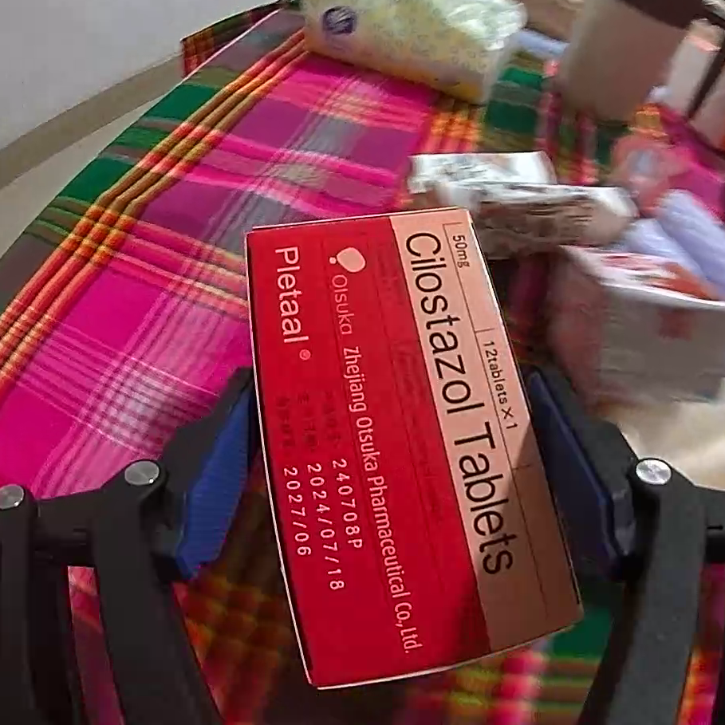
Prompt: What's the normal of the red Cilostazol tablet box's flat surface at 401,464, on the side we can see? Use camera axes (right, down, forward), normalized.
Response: x=0.04, y=-0.34, z=-0.94

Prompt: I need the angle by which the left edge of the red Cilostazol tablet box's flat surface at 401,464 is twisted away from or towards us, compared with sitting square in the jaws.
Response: 5 deg towards.

